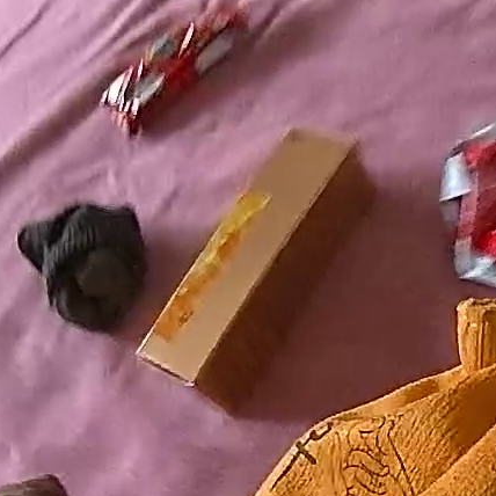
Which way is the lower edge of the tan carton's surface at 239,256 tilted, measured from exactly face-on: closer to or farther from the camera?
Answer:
closer
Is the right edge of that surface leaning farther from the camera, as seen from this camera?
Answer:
no
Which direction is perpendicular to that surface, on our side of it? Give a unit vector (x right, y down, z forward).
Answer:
(-0.41, -0.52, -0.75)
